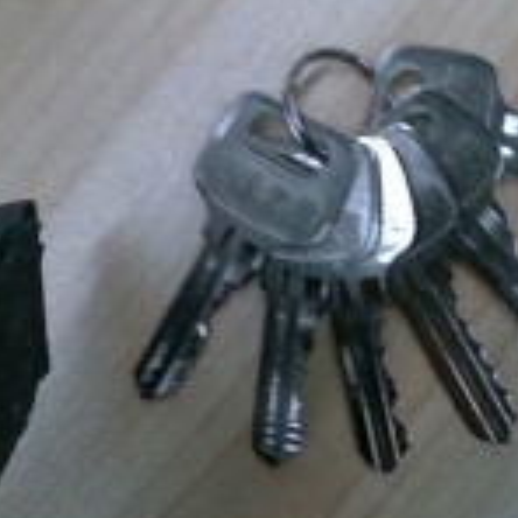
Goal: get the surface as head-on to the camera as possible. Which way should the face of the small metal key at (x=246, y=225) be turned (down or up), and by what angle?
turn it 6° down
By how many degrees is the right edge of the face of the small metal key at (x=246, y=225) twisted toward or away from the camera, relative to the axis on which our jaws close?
8° toward
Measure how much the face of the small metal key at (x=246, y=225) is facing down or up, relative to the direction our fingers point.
25° up
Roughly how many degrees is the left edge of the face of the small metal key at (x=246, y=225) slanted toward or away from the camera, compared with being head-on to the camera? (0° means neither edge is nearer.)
5° away
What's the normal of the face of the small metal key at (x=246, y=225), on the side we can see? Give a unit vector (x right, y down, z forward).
[-0.08, -0.06, -1.00]
